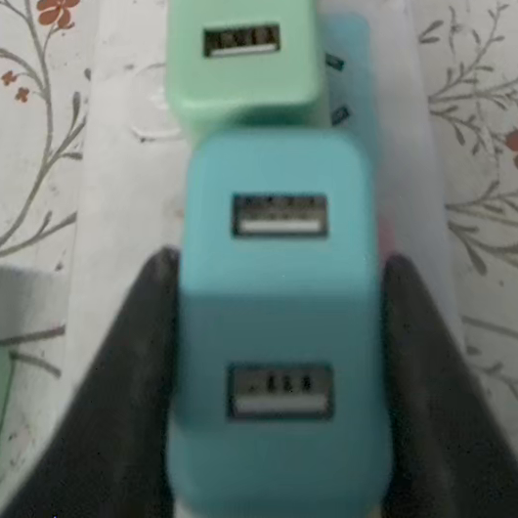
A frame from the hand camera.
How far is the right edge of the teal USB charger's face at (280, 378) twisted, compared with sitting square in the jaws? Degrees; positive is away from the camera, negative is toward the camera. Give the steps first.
Normal (right, down, forward): [-0.07, 0.01, -1.00]
Line between the fingertips: [1.00, 0.00, -0.02]
Result: -2

